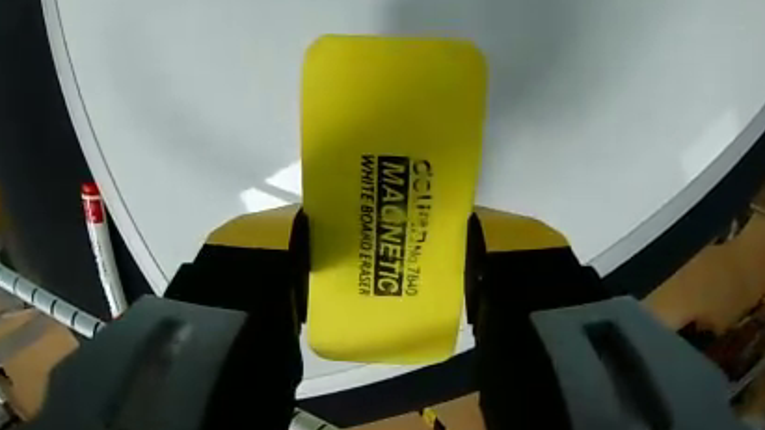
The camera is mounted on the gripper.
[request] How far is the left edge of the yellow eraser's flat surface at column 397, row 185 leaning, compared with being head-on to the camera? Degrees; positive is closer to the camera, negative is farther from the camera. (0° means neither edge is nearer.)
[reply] -1
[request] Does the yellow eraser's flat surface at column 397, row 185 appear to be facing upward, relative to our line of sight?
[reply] No.
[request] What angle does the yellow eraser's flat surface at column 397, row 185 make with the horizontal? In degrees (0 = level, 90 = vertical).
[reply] 1°.
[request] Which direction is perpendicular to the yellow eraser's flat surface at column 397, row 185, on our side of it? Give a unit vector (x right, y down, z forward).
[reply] x=-0.05, y=0.36, z=-0.93
